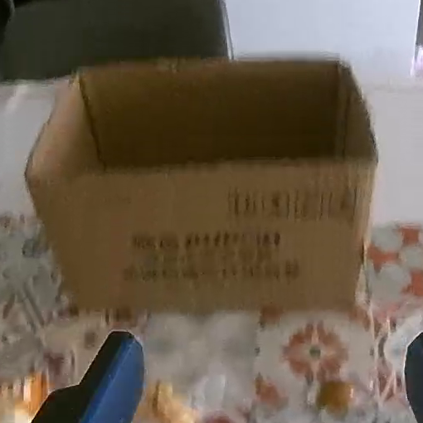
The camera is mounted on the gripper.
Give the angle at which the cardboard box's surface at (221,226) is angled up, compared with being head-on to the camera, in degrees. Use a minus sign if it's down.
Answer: -46
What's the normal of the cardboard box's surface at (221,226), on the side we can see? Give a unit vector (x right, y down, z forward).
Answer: x=-0.06, y=0.70, z=-0.71
